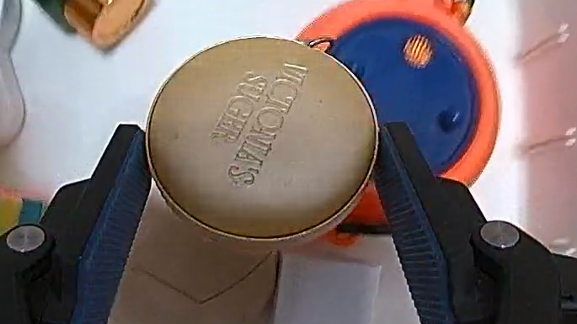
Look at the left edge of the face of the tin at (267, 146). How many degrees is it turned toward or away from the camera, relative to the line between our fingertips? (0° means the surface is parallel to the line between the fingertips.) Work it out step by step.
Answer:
Normal (right, down, forward): (0.04, -0.30, -0.95)
Line between the fingertips: (1.00, 0.00, 0.05)
Result: 0°.
